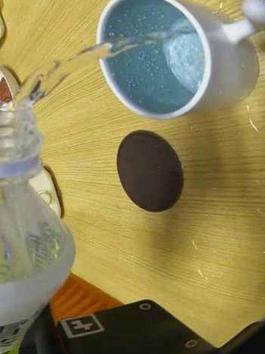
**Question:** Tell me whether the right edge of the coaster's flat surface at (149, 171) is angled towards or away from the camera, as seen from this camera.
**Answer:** Towards the camera.

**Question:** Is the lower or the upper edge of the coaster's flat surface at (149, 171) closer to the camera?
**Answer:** The upper edge.

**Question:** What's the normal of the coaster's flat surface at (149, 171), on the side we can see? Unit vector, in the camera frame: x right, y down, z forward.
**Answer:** x=-0.61, y=0.24, z=-0.76

